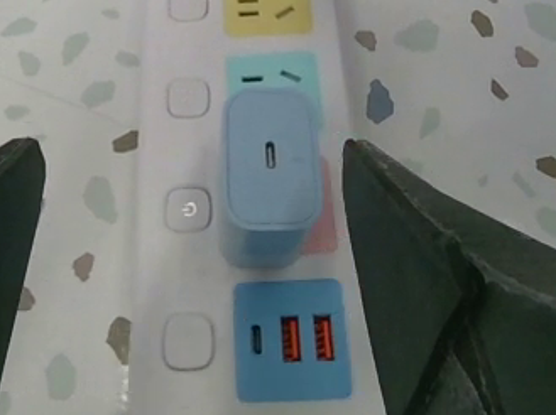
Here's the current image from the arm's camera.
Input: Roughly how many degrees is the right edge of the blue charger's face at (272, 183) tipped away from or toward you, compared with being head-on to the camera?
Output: 4° away.
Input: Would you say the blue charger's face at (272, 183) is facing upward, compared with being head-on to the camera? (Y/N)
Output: Y
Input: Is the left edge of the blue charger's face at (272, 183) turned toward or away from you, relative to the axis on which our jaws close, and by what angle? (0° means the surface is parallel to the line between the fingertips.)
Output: 1° away.
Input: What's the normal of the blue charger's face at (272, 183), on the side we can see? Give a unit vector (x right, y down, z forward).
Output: (0.07, -0.30, -0.95)
